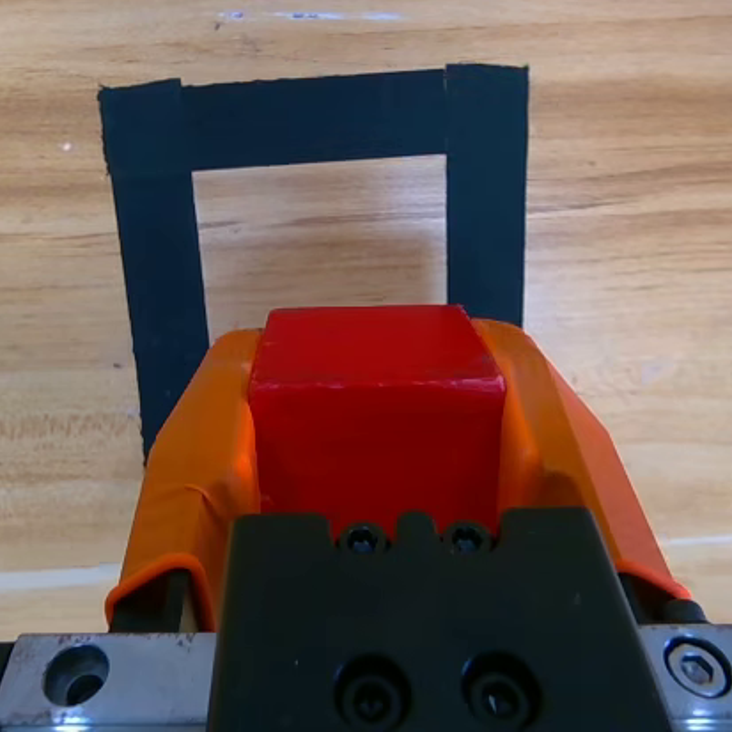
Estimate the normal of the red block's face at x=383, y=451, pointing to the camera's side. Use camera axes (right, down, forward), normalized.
[0.02, 0.35, -0.93]
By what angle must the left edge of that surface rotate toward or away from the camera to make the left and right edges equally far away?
Turn it away from the camera by 3°.
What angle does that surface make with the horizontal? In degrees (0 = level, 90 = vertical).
3°.
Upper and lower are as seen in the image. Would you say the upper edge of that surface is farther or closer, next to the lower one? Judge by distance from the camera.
Closer.
